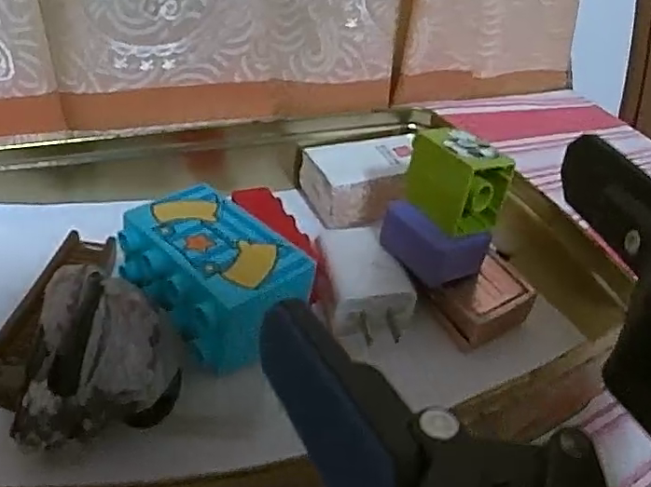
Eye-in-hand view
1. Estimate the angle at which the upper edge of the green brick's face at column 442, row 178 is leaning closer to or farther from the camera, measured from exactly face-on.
Closer to the camera by 6°
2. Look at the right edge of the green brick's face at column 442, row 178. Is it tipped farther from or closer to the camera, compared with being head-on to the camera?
Closer to the camera
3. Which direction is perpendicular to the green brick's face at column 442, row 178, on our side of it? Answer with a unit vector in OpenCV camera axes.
(-0.82, 0.10, -0.56)
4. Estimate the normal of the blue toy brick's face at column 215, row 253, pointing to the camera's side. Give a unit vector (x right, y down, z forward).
(0.15, -0.80, -0.59)
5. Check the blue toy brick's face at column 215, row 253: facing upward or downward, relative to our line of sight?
Upward
